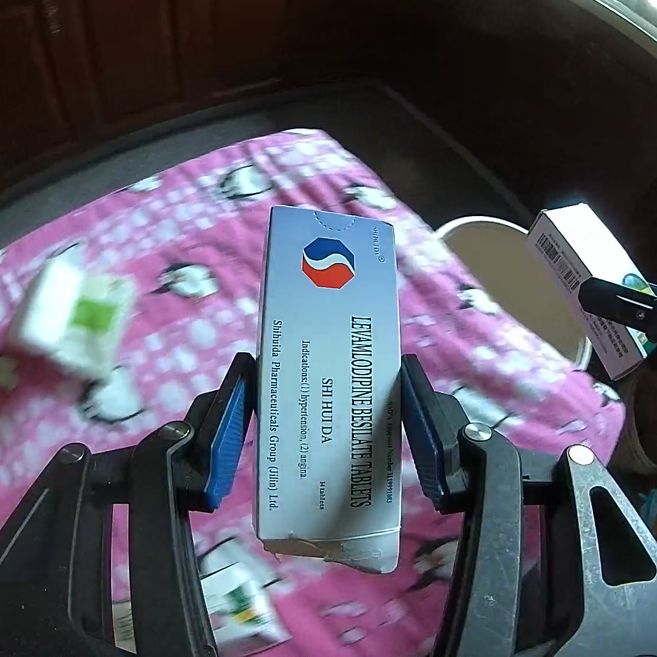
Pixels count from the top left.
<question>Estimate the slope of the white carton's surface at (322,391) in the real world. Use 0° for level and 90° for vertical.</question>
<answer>11°.</answer>
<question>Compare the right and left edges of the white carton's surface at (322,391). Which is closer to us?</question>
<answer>Left.</answer>
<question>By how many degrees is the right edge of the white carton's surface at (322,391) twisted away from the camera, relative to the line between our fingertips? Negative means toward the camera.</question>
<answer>9</answer>
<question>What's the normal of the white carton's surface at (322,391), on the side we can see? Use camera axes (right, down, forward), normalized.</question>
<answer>(0.18, -0.24, -0.95)</answer>
